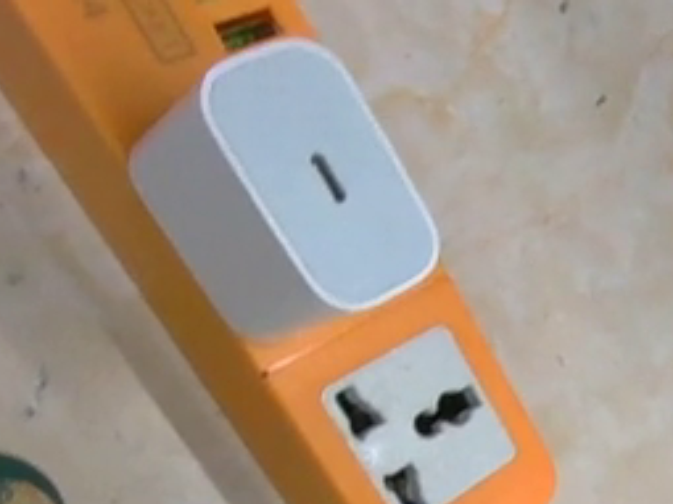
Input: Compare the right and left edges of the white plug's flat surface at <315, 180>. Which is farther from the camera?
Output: Right.
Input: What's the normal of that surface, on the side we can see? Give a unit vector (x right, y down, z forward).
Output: (0.39, -0.23, -0.89)
